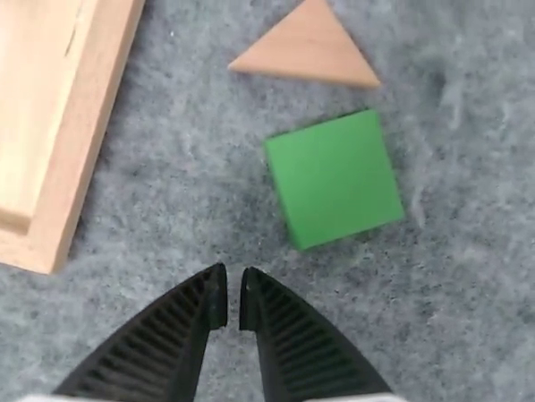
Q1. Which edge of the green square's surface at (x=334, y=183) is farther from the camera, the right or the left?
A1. Right.

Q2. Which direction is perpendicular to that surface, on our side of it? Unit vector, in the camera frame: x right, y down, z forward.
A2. x=0.10, y=0.00, z=-1.00

